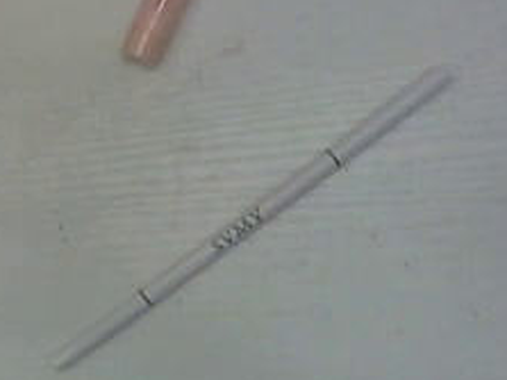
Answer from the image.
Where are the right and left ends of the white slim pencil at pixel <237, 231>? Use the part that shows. <451, 71> and <56, 366>
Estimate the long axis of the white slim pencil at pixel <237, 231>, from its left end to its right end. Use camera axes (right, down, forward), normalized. [0.79, -0.61, 0.05]
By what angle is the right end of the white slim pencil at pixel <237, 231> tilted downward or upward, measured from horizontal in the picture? 37° up
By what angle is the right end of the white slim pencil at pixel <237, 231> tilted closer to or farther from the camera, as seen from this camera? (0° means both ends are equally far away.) 1° farther
